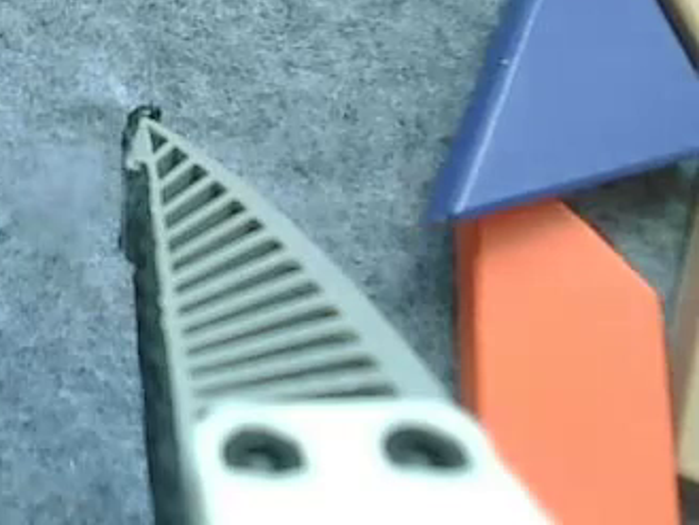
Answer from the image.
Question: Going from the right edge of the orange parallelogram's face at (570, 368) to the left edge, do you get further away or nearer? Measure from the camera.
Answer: nearer

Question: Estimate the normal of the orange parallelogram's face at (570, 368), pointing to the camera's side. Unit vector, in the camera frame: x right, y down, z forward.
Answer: x=0.20, y=-0.17, z=-0.96

